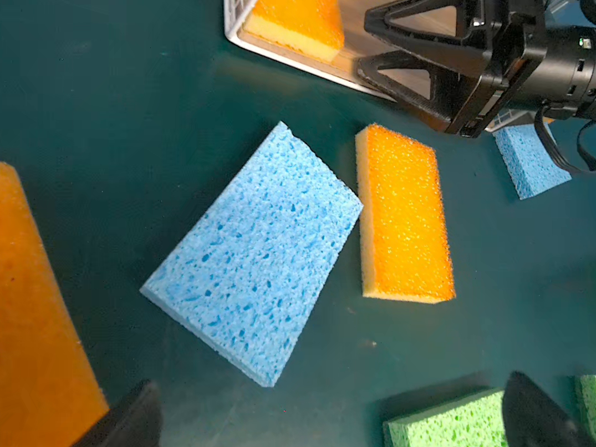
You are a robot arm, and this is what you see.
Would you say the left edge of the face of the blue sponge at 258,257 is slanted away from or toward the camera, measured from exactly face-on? Toward the camera.
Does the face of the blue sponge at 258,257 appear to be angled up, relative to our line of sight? Yes.
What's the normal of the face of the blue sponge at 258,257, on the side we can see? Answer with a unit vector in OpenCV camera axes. x=0.52, y=-0.26, z=-0.82
